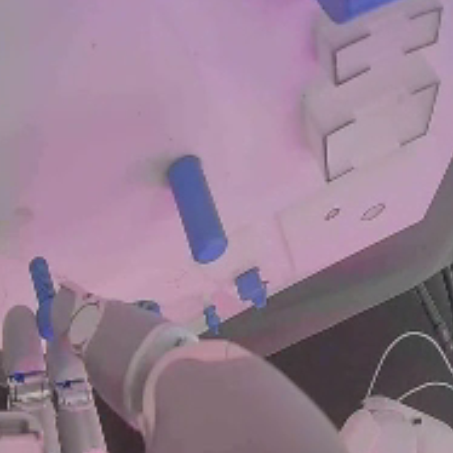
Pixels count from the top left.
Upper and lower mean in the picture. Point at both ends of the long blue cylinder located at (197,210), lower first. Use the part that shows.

(214,260) and (179,159)

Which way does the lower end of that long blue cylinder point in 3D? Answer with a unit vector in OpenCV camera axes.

x=0.35, y=0.81, z=-0.47

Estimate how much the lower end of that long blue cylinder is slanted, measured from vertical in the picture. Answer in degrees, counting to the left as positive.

-19

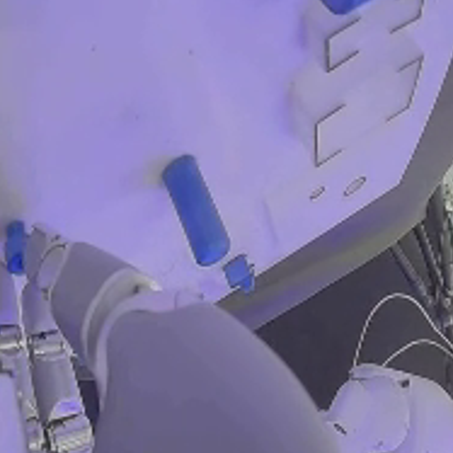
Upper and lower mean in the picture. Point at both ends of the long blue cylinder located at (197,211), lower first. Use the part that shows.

(218,260) and (174,162)

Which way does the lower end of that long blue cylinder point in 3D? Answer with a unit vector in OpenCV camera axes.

x=0.45, y=0.80, z=-0.40

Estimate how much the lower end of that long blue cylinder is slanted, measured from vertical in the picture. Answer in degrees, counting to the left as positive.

-24

